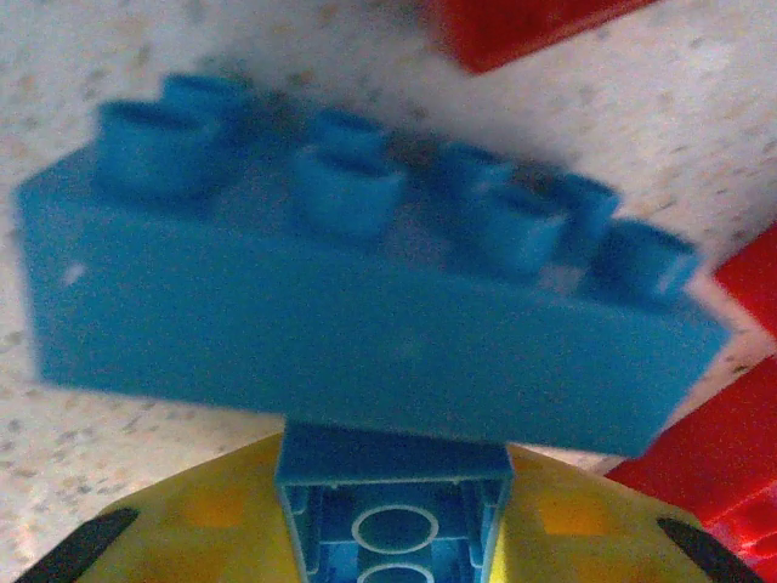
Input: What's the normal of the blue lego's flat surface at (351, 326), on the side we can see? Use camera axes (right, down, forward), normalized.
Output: (0.09, 0.51, -0.85)
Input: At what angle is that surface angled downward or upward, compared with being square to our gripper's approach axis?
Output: downward by 4 deg
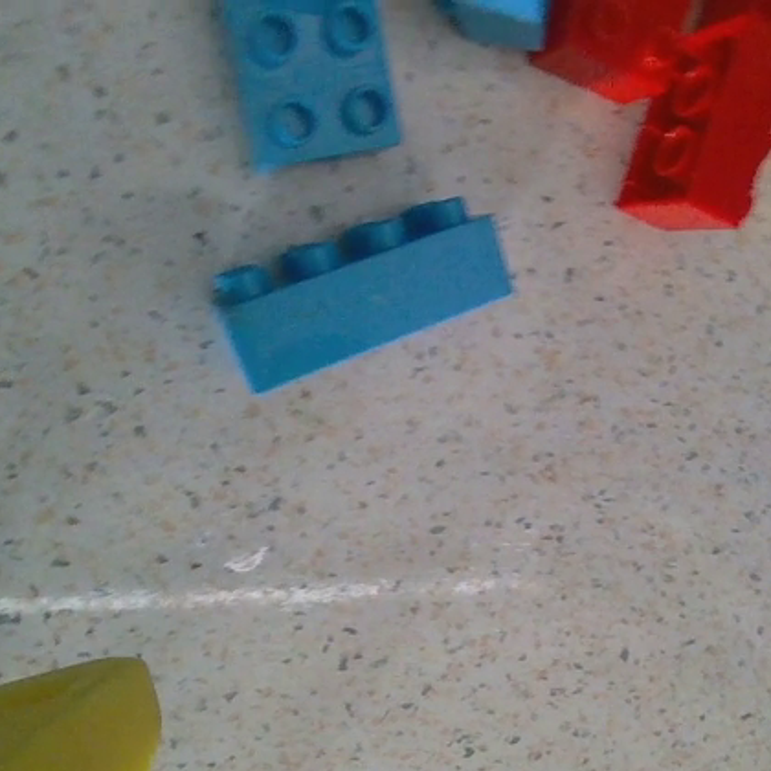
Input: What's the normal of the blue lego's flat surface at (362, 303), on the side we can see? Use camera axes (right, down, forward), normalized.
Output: (0.28, 0.14, -0.95)
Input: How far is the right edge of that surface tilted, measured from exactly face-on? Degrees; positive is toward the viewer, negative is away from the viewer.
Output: -14
